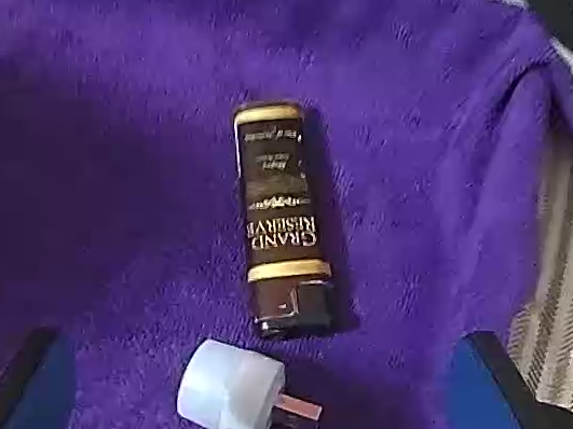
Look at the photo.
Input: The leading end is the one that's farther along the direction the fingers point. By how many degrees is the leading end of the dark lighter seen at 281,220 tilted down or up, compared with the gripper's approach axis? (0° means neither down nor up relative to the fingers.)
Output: 41 deg up.
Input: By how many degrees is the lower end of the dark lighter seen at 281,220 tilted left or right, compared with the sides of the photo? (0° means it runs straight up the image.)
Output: 9 deg right.
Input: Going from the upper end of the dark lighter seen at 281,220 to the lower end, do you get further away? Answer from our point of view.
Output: No.
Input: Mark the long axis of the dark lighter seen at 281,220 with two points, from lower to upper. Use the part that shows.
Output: 300,338 and 262,102
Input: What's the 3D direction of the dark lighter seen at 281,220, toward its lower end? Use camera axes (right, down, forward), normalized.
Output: [0.14, 0.86, -0.49]
